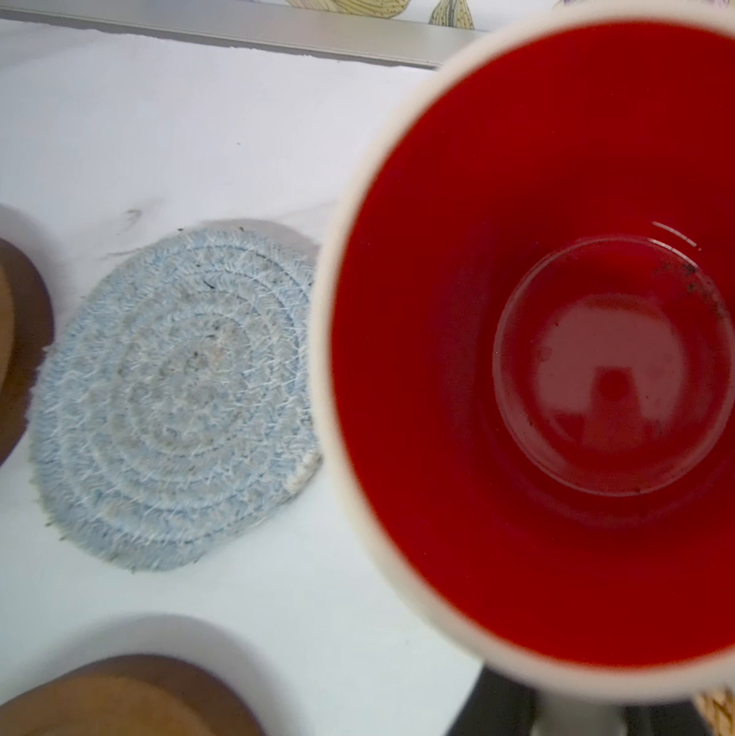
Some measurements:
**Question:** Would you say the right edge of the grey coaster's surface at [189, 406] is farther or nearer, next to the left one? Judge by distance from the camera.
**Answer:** Nearer.

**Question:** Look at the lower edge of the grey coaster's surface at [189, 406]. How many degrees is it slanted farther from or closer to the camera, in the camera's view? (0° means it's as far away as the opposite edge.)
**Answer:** Closer by 9 deg.

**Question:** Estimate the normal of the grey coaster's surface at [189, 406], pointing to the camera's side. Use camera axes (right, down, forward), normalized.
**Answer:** (-0.46, -0.17, -0.87)

